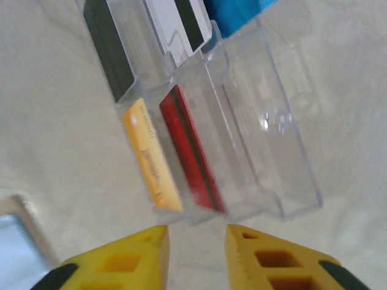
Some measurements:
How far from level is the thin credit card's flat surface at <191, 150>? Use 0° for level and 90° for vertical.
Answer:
72°
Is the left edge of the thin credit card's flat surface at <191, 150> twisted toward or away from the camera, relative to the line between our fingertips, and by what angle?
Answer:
away by 62°
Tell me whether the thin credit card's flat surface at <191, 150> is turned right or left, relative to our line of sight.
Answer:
left
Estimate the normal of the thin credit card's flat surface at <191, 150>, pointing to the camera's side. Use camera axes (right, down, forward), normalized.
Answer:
[-0.88, 0.31, -0.36]
